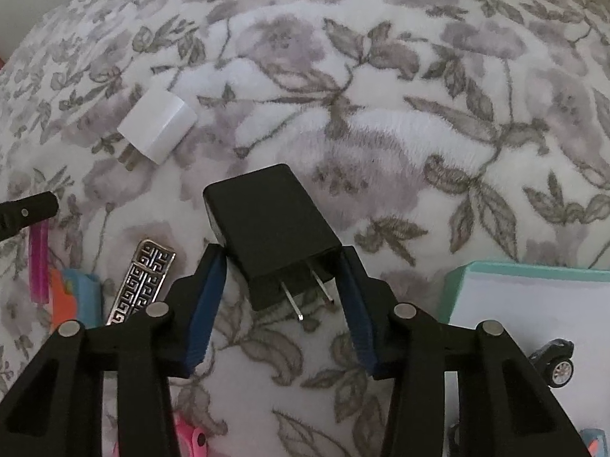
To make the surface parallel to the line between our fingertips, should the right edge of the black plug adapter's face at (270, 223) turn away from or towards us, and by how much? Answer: Turn it towards us by 2°.
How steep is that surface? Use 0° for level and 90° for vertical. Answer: 26°.
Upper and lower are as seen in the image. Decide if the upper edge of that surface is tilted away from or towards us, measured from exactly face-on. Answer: Away.
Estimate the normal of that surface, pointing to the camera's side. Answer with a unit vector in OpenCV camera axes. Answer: [0.11, -0.57, -0.81]
